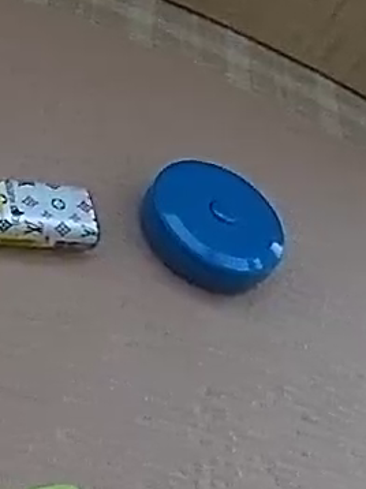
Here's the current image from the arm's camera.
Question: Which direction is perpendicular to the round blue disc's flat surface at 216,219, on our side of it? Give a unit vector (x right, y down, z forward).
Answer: x=0.42, y=-0.63, z=-0.66

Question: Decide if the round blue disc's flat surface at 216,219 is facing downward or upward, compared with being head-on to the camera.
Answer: upward

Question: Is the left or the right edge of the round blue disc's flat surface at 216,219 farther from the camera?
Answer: the right edge

